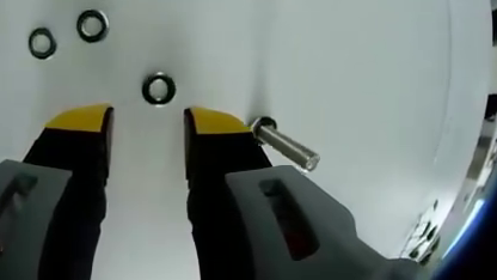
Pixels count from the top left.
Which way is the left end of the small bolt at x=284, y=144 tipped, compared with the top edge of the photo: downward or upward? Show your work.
Ends: left x=252, y=122; right x=316, y=166
Result: upward
